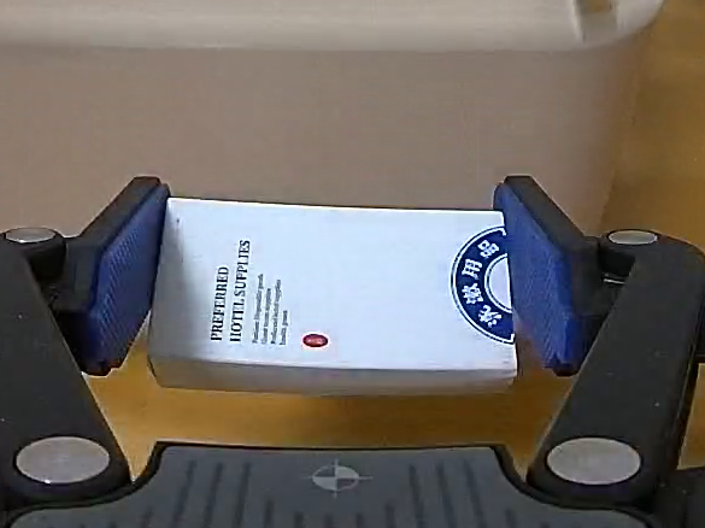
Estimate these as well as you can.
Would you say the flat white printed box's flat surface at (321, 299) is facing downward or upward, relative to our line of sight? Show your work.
Normal (right, down, forward): (0.09, -0.32, -0.94)
Result: Up.
